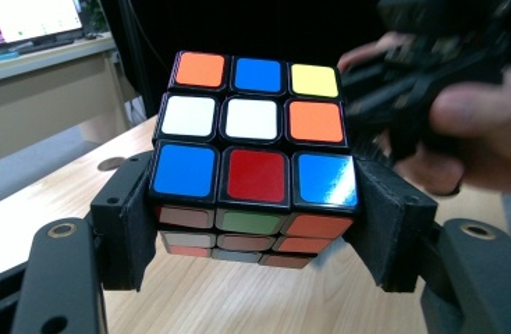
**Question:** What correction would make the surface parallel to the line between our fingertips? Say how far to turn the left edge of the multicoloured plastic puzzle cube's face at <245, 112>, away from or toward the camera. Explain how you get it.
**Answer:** Normal (right, down, forward): (0.12, -0.48, -0.87)
Line between the fingertips: (0.99, 0.00, 0.13)
Result: 0°.

